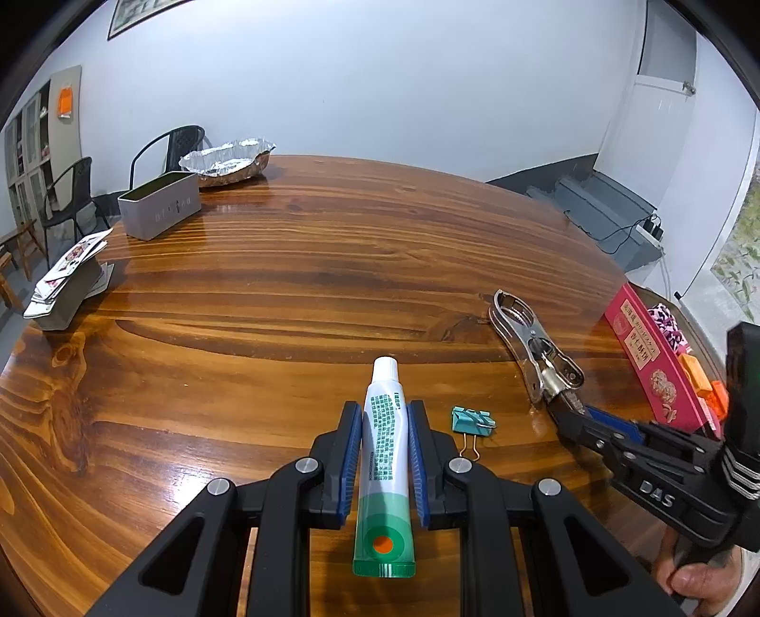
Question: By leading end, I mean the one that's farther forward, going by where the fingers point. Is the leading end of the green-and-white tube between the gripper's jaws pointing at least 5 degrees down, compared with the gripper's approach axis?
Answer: No

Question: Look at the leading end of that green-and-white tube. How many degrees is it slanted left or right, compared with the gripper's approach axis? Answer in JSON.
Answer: {"direction": "none", "degrees": 0}

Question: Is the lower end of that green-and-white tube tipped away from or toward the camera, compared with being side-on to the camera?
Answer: Toward

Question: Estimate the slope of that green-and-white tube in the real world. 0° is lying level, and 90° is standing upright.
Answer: 6 degrees

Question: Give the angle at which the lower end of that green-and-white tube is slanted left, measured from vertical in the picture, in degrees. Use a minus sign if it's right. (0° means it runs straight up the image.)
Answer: 0

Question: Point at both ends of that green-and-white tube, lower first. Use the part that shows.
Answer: x=385, y=577 and x=384, y=357

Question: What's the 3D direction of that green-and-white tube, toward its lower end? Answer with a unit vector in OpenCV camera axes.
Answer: (-0.01, 0.57, -0.82)

